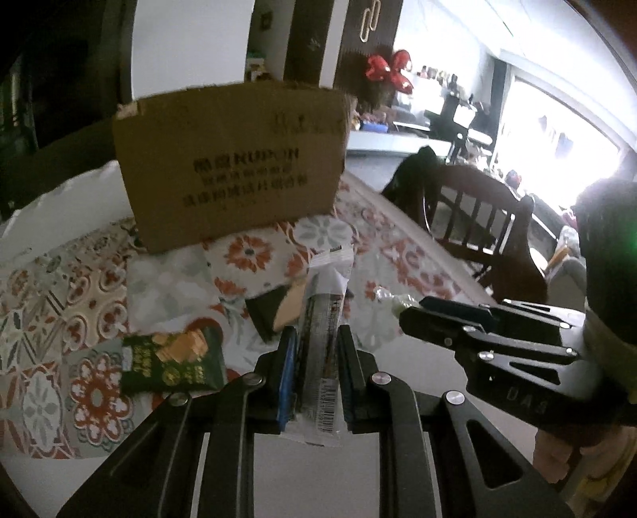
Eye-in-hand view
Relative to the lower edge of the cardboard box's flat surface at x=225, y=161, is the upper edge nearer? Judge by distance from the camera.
Yep.
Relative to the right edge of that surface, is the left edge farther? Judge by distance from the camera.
Nope.
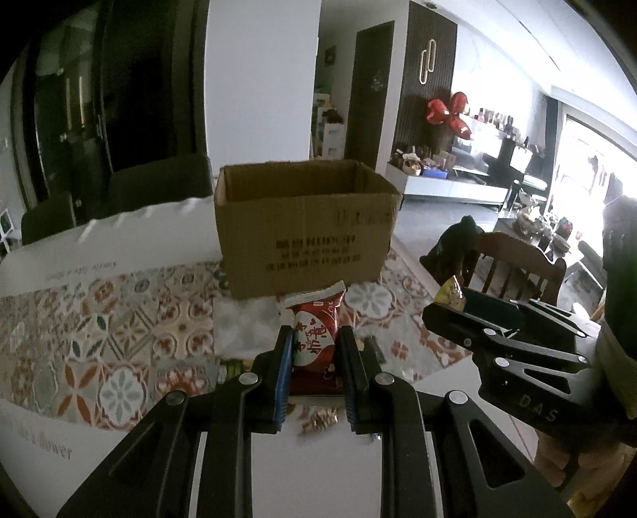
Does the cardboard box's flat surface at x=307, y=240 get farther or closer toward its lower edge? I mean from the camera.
Farther.
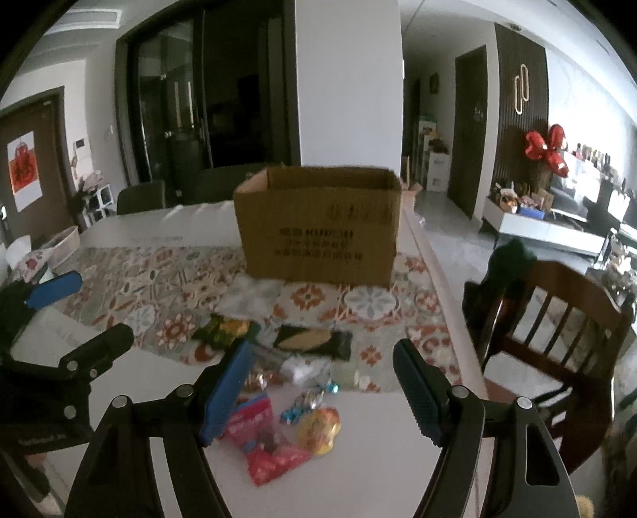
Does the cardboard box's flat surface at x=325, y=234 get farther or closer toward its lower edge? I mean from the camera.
Farther.
